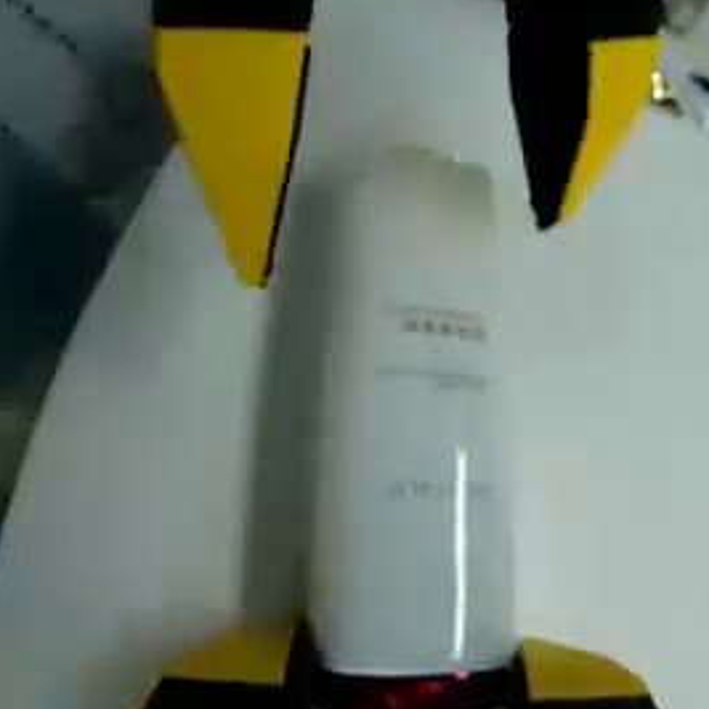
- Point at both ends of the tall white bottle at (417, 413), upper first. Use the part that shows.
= (421, 149) and (412, 677)
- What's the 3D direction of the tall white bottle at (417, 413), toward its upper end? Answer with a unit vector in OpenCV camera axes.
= x=0.05, y=-0.93, z=0.37
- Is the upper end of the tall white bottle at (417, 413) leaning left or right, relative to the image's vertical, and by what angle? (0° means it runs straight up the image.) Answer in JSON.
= {"direction": "right", "degrees": 1}
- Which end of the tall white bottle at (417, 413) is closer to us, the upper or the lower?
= The lower end
